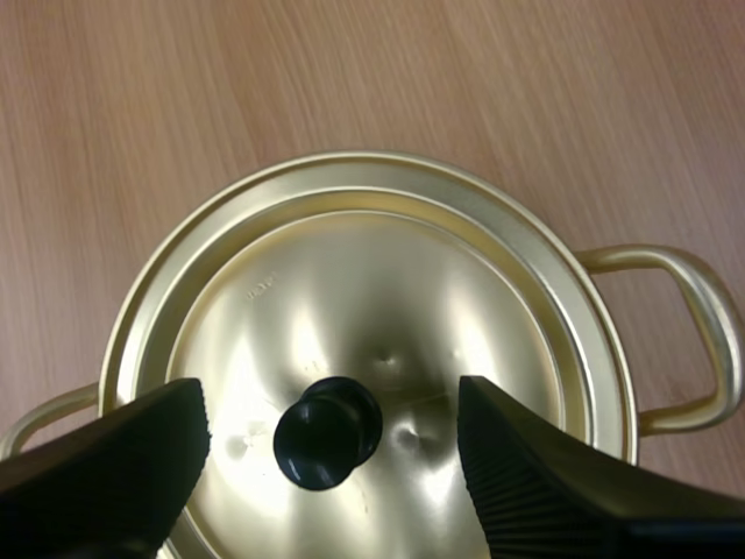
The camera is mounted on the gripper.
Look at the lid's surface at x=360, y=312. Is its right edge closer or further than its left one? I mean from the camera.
closer
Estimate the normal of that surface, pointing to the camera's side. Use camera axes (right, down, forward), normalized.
(-0.13, -0.07, -0.99)
